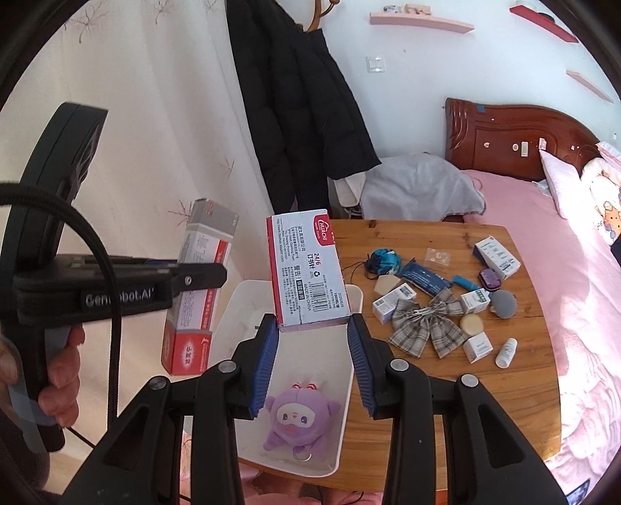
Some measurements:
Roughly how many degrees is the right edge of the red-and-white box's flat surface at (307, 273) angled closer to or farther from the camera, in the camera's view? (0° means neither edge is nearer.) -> closer by 4 degrees
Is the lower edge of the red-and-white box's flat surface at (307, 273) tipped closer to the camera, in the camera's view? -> yes
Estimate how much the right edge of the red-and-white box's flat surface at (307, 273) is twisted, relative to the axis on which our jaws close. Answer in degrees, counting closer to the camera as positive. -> 3
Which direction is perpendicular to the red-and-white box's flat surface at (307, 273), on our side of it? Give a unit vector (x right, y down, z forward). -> [-0.05, -0.45, -0.89]
